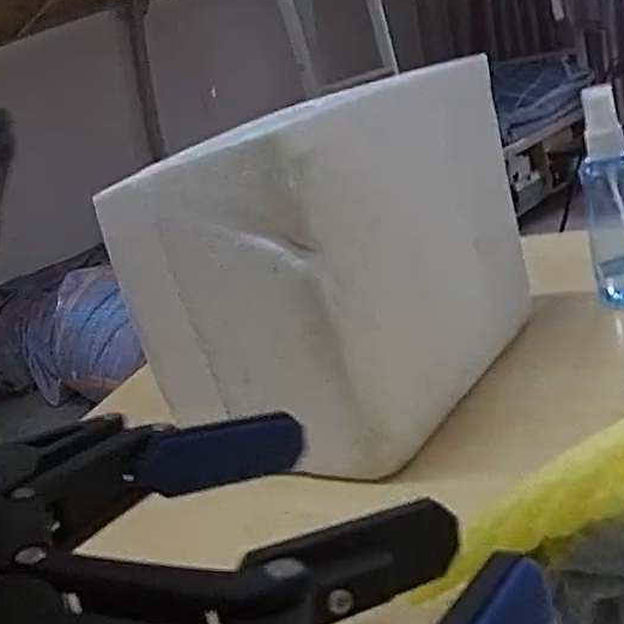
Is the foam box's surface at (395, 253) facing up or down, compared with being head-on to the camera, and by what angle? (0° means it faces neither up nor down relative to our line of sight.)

Up by 6°.

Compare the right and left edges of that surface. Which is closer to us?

The left edge.

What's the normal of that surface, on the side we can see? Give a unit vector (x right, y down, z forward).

[0.69, -0.04, -0.73]

